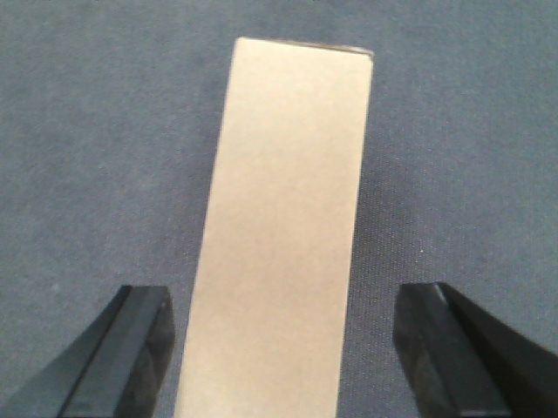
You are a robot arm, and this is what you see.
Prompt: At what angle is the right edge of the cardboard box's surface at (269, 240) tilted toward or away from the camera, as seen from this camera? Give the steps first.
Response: Normal (right, down, forward): [-0.04, -0.13, -0.99]
Result: Toward the camera by 3°

